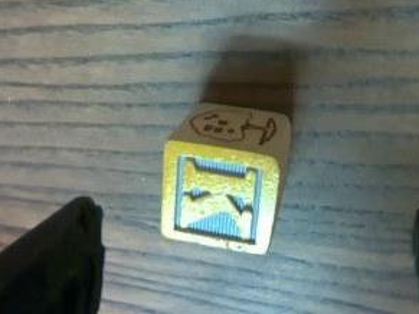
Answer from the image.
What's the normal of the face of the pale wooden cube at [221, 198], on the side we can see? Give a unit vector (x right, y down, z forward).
[-0.26, 0.42, -0.87]
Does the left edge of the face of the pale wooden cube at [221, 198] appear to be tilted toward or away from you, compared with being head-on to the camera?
away
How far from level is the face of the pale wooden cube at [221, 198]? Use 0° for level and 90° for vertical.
0 deg
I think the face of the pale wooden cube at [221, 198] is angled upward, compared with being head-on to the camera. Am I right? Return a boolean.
false
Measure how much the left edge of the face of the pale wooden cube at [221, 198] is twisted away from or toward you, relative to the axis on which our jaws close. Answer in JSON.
{"direction": "away", "degrees": 8}
